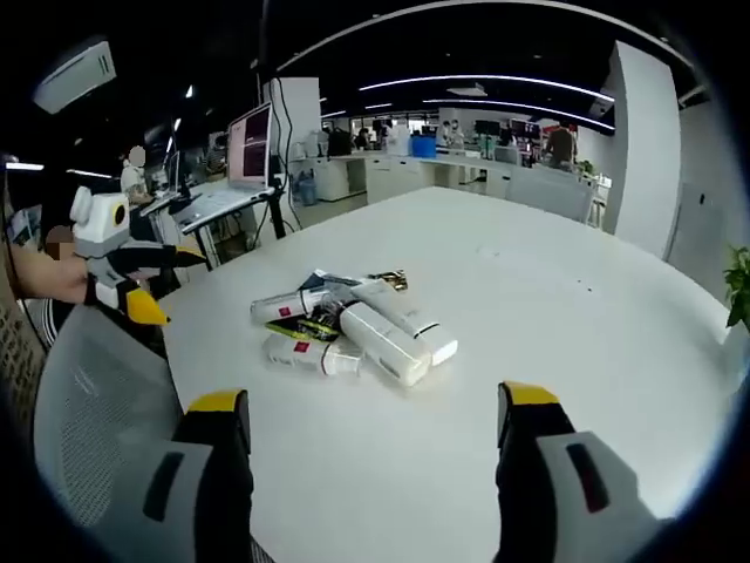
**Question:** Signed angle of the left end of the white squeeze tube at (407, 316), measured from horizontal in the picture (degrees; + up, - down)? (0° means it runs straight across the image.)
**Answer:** 37

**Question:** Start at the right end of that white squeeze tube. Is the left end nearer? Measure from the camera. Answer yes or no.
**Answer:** no

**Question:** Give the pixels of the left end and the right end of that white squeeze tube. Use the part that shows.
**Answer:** (358, 279) and (455, 352)

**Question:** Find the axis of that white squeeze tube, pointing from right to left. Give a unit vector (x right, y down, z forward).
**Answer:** (-0.50, -0.35, 0.79)

